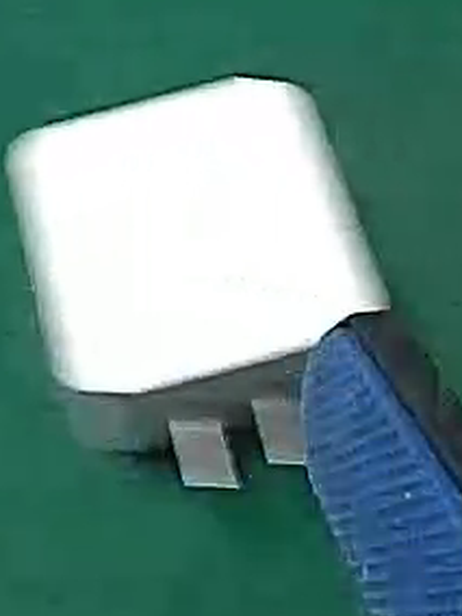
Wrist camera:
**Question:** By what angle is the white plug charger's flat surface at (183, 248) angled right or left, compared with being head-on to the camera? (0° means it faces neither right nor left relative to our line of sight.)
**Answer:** 5° left

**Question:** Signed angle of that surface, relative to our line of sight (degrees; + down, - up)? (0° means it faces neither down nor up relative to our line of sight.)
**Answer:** -30

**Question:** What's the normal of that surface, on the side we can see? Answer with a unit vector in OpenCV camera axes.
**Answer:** x=-0.05, y=-0.46, z=-0.88

